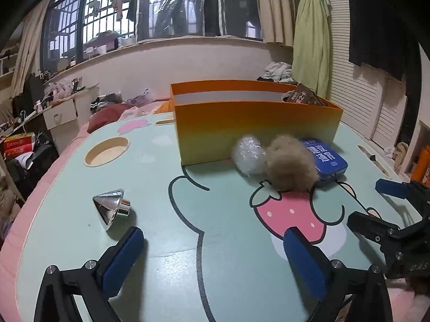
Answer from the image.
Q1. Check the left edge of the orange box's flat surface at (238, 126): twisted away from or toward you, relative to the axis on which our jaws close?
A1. Toward

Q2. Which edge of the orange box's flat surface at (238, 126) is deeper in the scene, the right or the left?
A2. Right

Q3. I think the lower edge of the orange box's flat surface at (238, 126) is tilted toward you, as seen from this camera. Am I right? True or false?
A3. False

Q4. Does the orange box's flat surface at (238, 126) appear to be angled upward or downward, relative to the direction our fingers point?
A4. Down

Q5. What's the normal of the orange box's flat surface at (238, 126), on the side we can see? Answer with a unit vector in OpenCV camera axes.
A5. [0.27, 0.60, -0.75]

